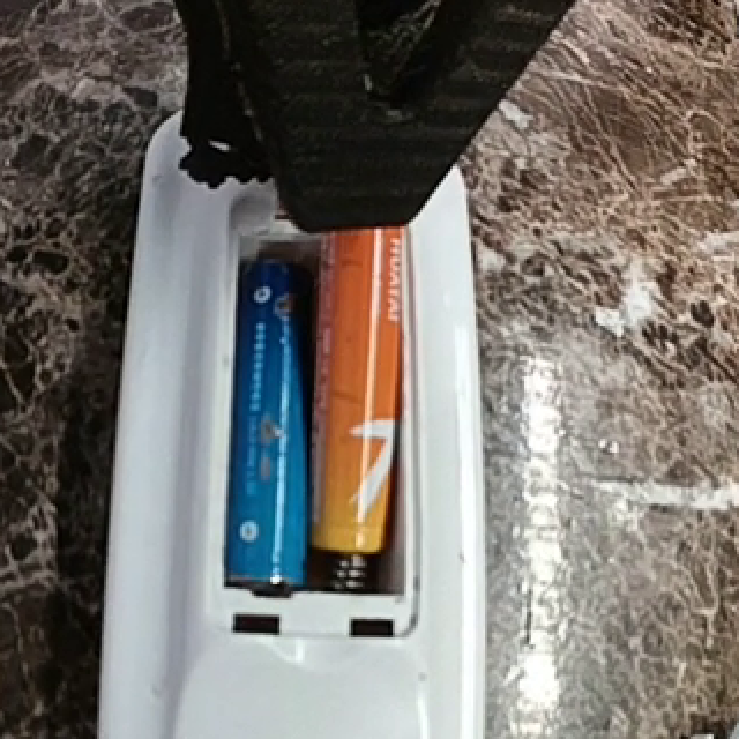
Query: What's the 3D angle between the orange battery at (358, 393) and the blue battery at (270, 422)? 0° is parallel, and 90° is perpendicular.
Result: 8 degrees.
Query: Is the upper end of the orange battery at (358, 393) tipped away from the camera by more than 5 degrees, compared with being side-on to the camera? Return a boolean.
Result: True
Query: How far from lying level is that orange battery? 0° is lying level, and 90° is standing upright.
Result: 8 degrees.
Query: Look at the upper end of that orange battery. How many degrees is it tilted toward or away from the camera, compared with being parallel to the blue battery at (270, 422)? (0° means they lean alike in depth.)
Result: 6 degrees toward.
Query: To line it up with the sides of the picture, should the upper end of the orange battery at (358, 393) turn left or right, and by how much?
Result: Turn it 3 degrees left.
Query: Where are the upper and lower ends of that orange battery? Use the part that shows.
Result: (365, 227) and (348, 559)
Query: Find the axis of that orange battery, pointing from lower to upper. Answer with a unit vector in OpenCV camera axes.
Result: (0.05, -0.97, 0.25)
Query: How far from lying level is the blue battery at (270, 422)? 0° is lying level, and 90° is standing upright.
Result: 1 degree.
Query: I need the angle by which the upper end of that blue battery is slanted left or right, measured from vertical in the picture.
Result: 0 degrees.
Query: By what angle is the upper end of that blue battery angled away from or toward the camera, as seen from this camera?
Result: 18 degrees away.
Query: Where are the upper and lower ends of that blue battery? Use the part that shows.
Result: (268, 259) and (271, 585)
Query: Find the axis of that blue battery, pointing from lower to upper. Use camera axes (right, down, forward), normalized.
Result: (-0.05, -0.93, 0.35)
